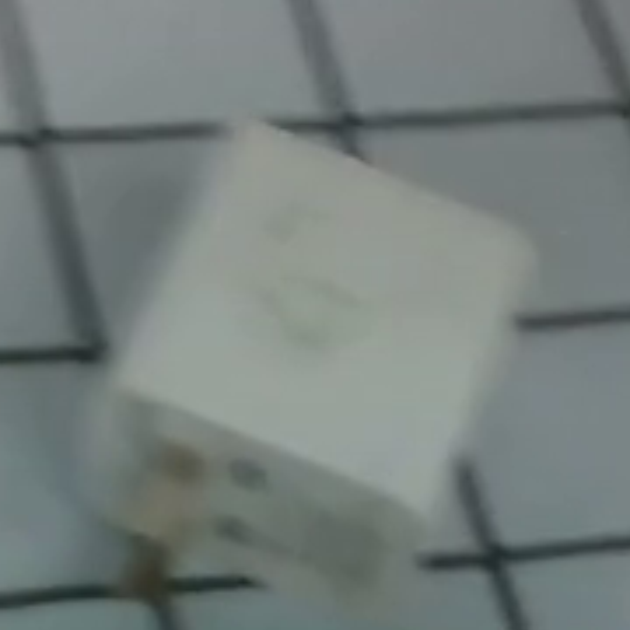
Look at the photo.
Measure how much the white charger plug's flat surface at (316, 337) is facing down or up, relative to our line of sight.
Up by 43°.
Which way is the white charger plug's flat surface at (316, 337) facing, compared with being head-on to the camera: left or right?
Right.
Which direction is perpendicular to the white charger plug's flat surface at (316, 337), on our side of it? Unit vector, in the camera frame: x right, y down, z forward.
[0.20, -0.67, -0.71]
